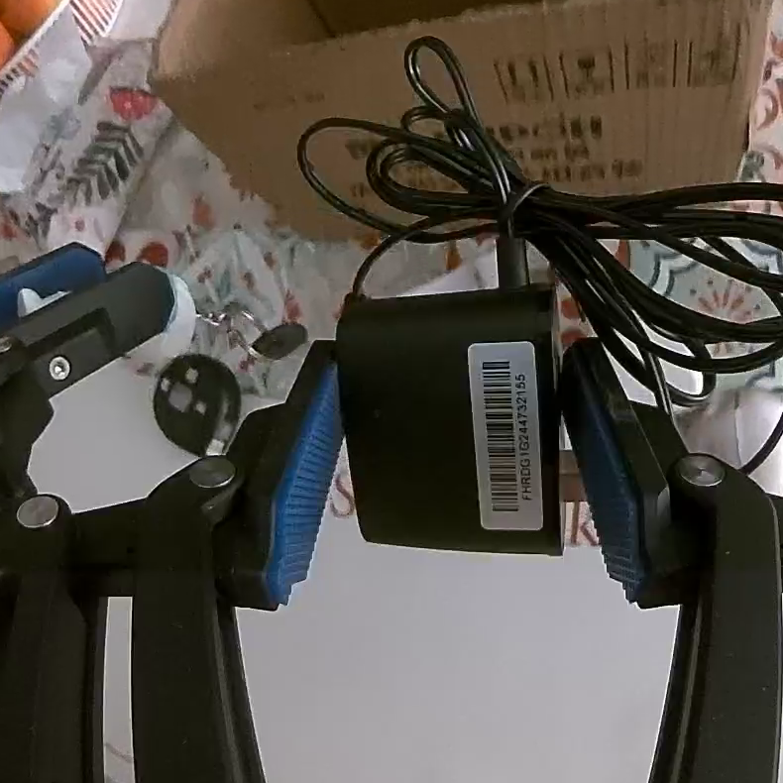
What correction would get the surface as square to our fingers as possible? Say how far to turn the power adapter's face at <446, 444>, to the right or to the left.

Turn it 12° right.

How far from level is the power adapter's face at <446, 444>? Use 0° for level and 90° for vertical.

30°.

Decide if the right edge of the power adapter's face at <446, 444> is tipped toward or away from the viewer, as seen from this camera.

Toward.

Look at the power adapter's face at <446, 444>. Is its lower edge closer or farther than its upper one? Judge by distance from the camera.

Farther.

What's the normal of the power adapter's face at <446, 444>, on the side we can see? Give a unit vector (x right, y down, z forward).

(-0.30, 0.34, -0.89)

